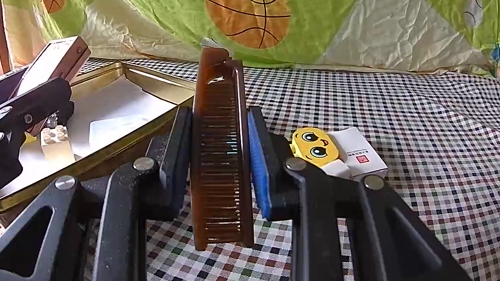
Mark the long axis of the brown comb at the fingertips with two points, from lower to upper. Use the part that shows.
x=222, y=250 and x=221, y=47
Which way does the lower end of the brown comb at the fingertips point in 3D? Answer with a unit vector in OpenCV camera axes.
(0.06, 0.95, -0.31)
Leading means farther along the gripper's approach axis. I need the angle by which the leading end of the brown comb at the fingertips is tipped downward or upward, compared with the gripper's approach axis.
Upward by 36 degrees
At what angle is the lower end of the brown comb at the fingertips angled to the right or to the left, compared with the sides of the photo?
0 degrees
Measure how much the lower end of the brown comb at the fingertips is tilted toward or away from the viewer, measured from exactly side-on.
Toward the viewer by 19 degrees
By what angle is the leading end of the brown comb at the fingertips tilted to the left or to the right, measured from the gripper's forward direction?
0 degrees
